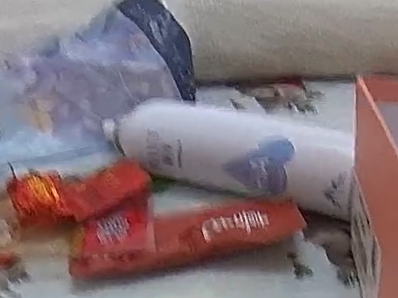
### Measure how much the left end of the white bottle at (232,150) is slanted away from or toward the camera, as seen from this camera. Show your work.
Ends: left (106,126); right (356,183)
Axis, right to left (right, down, forward): x=-0.89, y=-0.17, z=0.43
Result: 23° away from the camera

